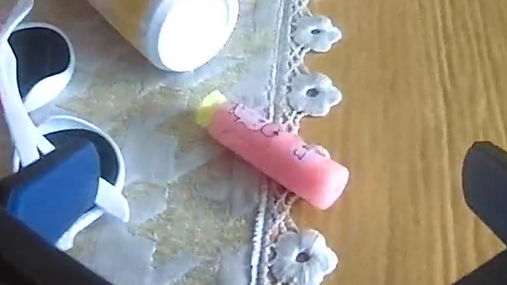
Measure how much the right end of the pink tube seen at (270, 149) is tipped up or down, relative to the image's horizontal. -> 33° down
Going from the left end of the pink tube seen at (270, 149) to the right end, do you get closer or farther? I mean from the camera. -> closer
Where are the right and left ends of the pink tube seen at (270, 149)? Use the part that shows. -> (341, 194) and (200, 102)
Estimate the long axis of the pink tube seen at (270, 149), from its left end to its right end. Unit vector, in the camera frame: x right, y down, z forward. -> [0.74, 0.50, -0.45]
